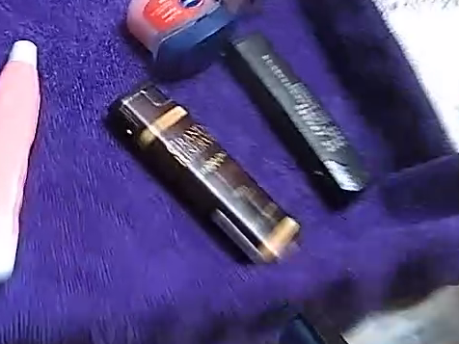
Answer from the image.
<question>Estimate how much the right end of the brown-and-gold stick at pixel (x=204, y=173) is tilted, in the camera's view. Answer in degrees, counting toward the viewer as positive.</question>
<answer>5</answer>
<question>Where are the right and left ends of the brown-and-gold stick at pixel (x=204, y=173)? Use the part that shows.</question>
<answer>(x=284, y=253) and (x=122, y=95)</answer>
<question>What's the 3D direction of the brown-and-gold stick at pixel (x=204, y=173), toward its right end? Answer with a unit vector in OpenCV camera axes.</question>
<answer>(0.72, 0.69, -0.06)</answer>
